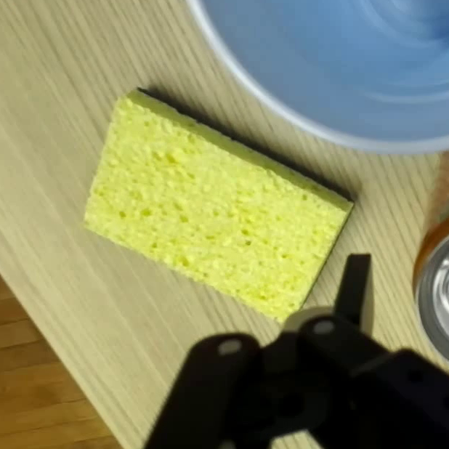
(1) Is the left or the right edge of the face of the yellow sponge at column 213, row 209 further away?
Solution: Left
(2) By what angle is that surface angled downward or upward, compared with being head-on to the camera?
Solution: Down by 21°
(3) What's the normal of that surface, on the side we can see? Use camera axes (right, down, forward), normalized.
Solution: x=-0.40, y=0.36, z=-0.84
